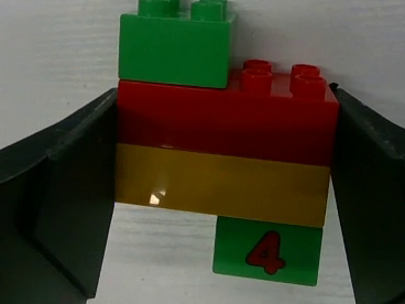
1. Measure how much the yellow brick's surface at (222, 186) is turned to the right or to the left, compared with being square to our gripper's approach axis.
6 degrees to the left.
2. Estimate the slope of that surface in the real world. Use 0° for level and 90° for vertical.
1 degree.
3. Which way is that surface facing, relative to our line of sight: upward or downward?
Downward.
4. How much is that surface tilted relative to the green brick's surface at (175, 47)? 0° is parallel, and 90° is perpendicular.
1 degree.
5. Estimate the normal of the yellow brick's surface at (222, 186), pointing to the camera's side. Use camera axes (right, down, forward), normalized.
(-0.14, 0.38, -0.91)
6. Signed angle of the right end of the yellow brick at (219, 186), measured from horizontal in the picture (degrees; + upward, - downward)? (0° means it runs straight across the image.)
-9
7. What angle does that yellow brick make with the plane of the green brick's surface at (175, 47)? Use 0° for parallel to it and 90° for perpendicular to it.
0 degrees.
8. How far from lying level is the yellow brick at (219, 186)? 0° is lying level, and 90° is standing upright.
0 degrees.
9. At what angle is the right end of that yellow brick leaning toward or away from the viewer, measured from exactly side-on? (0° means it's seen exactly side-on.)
2 degrees toward the viewer.
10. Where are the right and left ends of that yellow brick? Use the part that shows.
(328, 203) and (112, 169)
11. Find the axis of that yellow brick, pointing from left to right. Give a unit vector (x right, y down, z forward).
(0.98, 0.15, -0.09)
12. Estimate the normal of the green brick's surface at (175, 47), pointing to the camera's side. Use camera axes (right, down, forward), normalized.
(-0.14, 0.36, -0.92)
